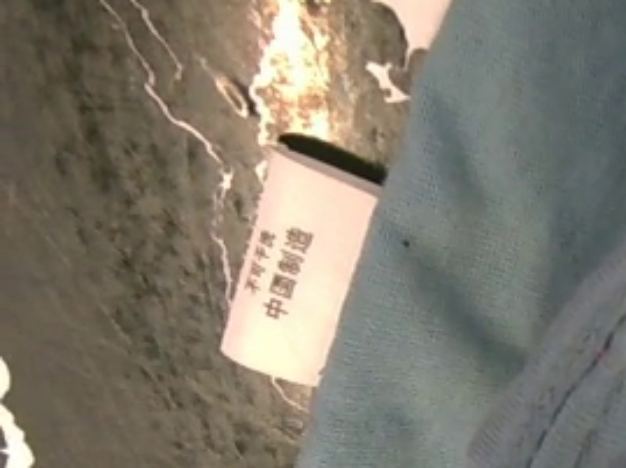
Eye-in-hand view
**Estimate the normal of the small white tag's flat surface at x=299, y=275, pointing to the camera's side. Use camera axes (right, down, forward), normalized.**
x=-0.22, y=0.41, z=-0.88

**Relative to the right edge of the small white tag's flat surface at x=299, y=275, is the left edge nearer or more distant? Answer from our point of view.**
more distant

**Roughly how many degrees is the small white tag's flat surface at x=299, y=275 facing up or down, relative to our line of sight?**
down by 28 deg

